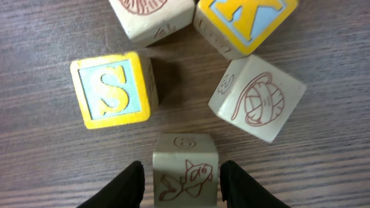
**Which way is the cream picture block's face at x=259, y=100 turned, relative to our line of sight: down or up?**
down

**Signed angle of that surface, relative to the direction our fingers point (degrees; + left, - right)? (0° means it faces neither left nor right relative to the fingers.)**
-2

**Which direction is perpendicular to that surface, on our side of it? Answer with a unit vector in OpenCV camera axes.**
[0.02, 0.16, -0.99]

